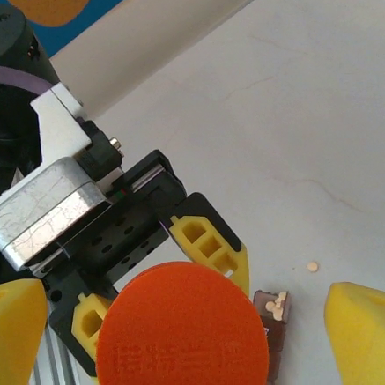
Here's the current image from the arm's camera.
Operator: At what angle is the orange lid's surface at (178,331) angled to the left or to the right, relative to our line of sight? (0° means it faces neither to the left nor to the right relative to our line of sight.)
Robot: 3 deg right.
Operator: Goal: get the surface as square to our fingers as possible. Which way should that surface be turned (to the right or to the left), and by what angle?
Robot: Turn it 5 deg left.
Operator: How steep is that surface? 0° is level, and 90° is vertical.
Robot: 34 deg.
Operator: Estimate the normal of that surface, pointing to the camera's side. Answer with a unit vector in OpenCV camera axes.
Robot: [0.09, -0.17, -0.98]
